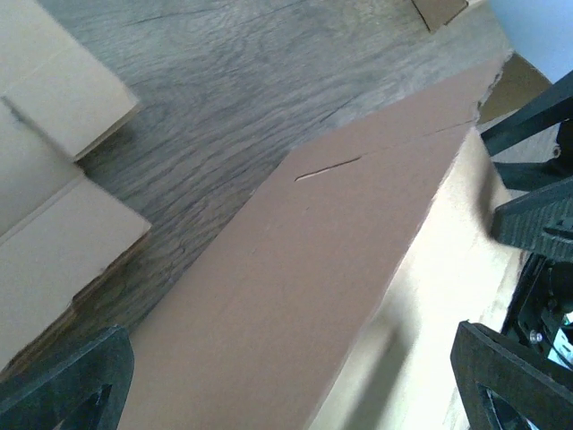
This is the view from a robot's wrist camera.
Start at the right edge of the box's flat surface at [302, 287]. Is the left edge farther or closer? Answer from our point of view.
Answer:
Farther
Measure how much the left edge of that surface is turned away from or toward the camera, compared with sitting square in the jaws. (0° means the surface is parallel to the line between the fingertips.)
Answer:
39 degrees away
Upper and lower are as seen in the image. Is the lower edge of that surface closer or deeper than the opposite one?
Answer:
Closer
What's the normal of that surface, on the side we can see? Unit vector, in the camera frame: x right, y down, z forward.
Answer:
(-0.64, -0.70, -0.33)
